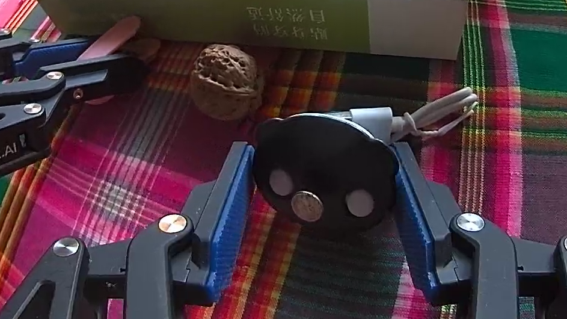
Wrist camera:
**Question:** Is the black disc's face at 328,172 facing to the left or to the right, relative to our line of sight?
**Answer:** left

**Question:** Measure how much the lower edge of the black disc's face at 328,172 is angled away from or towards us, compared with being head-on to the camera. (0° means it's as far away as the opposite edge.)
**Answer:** away by 25°

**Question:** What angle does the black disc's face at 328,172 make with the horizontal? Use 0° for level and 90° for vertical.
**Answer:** 47°

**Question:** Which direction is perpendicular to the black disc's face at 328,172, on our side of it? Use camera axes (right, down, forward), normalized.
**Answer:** x=-0.40, y=0.37, z=-0.84

